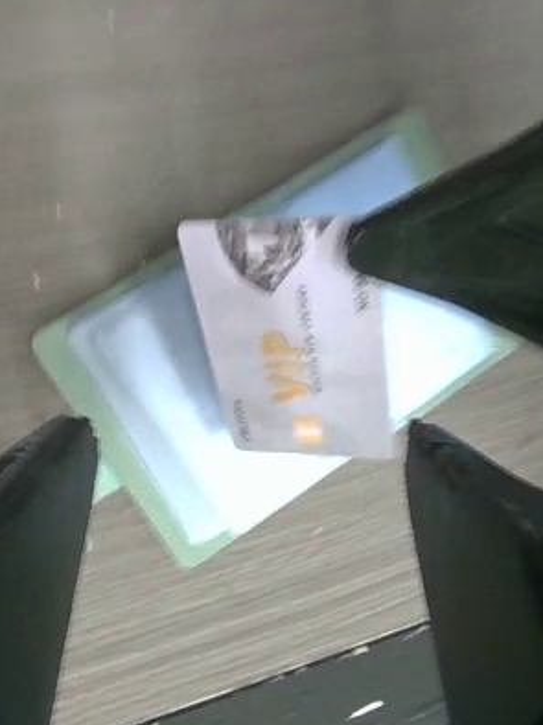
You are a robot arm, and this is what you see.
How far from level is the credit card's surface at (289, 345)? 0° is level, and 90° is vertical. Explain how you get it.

Normal (right, down, forward): x=-0.33, y=0.54, z=-0.77
Up: x=0.33, y=0.20, z=-0.92
Result: 45°.

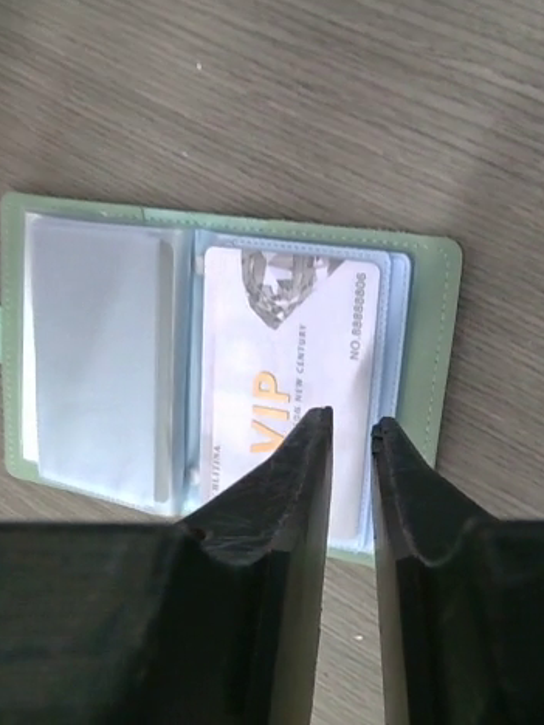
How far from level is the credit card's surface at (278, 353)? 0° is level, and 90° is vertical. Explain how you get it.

Normal (right, down, forward): x=-0.39, y=0.21, z=-0.89
Up: x=-0.40, y=0.21, z=-0.89
Result: 1°.

